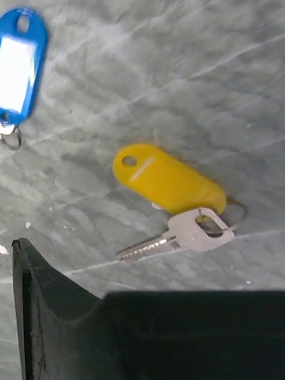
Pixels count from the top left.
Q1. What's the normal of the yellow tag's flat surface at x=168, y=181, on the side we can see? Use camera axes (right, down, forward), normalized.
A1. [-0.07, 0.50, -0.86]

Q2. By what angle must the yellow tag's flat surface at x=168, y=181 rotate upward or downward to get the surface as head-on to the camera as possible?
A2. Turn it 29 degrees upward

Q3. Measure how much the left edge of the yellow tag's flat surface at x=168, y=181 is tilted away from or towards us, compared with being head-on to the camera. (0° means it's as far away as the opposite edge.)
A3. 1 degree away from us

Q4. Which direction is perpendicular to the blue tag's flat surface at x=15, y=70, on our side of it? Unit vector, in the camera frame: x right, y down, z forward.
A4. [-0.06, 0.48, -0.88]

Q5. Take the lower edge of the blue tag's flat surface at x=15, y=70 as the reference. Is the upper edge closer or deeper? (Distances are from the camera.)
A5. Closer

